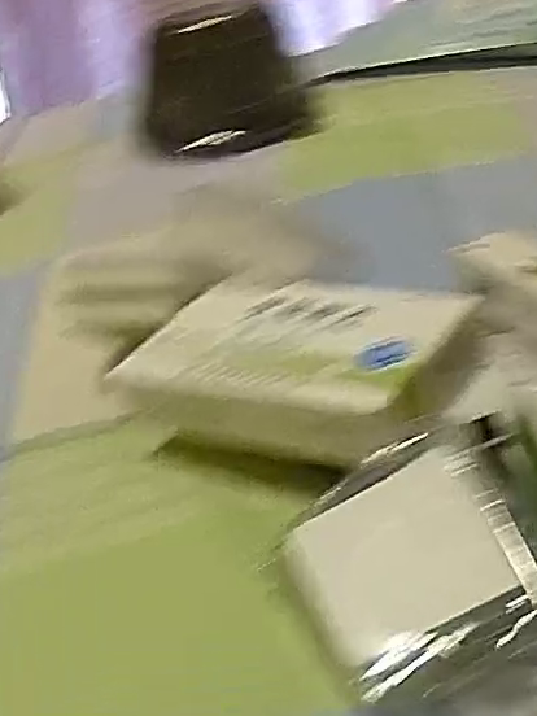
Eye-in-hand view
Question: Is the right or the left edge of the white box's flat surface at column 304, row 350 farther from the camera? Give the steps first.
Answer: Normal (right, down, forward): x=-0.28, y=-0.83, z=-0.49
Result: left

